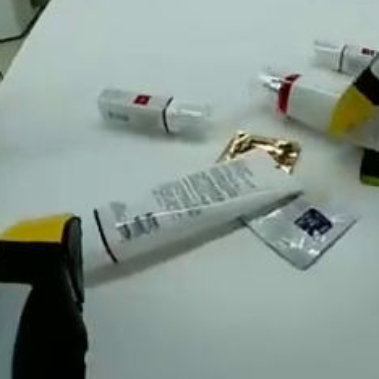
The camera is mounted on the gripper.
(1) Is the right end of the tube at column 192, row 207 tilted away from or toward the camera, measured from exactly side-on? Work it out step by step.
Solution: Ends: right column 289, row 164; left column 93, row 242
Axis, left to right (right, down, forward): x=0.90, y=-0.36, z=0.25
Result: Away.
